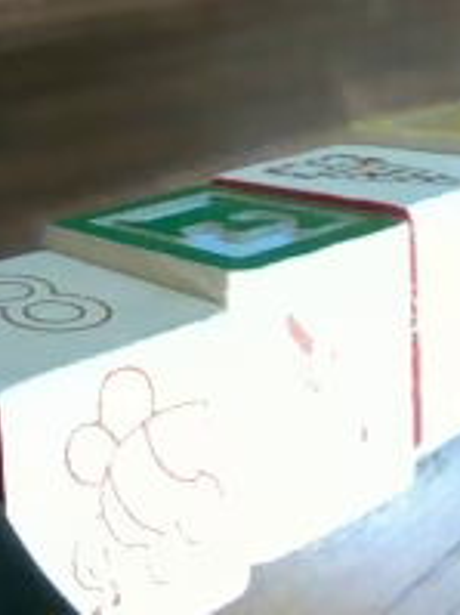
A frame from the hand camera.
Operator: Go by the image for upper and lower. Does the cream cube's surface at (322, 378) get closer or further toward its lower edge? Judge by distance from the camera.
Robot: further
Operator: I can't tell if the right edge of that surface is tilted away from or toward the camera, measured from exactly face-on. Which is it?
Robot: away from the camera
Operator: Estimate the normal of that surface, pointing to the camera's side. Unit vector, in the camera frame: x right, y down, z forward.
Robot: [0.78, 0.19, -0.60]
